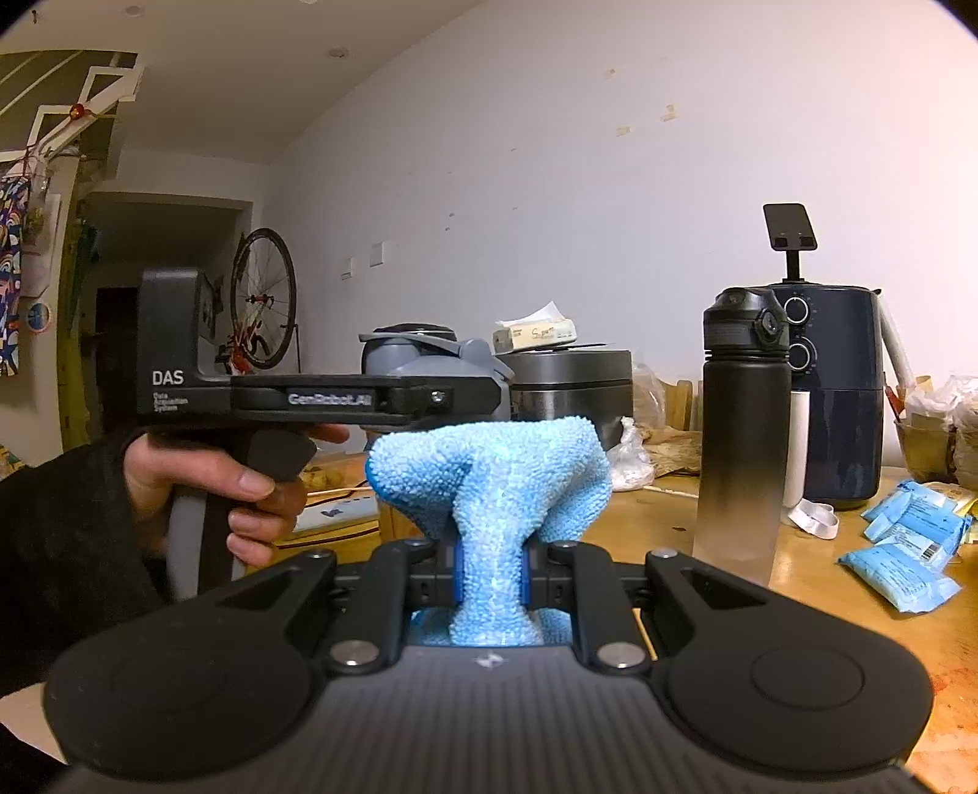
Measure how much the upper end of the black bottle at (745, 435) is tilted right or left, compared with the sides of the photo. 2° right
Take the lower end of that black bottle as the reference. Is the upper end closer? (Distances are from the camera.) Yes
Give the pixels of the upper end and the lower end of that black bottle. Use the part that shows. (741, 287) and (730, 582)
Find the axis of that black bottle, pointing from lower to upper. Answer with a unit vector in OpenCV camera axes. [-0.07, -0.99, -0.11]
